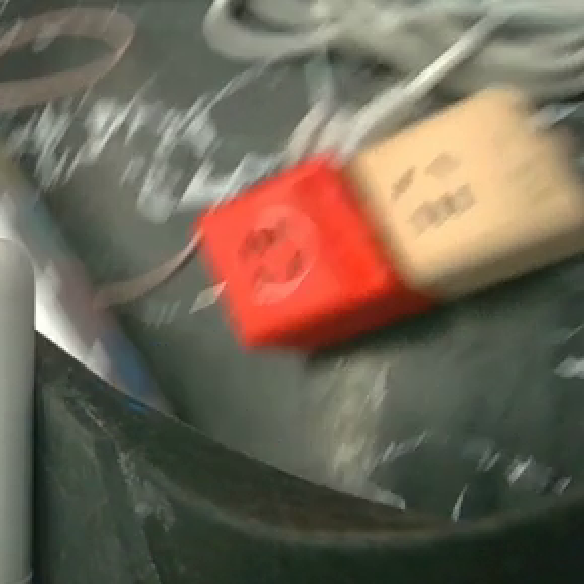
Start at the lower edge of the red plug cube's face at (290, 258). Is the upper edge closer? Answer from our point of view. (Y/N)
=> N
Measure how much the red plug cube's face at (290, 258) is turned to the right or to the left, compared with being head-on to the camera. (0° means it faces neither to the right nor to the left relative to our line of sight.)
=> 20° left.
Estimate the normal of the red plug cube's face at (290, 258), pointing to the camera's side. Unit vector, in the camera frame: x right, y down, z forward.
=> x=-0.33, y=-0.12, z=-0.93
